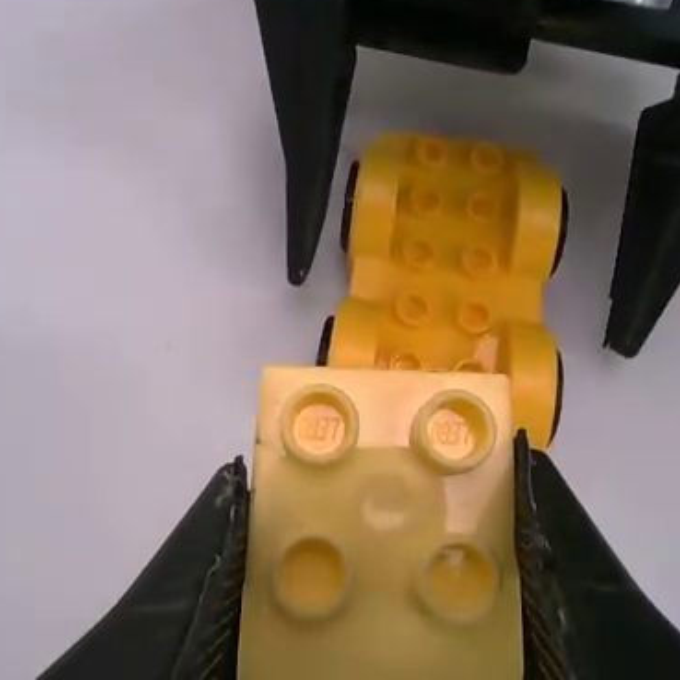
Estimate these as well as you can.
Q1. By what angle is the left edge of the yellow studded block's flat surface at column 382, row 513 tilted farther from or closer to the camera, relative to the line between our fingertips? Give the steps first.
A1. Normal (right, down, forward): [-0.03, -0.19, -0.98]
Line between the fingertips: [1.00, -0.01, -0.01]
Result: farther from the camera by 1°

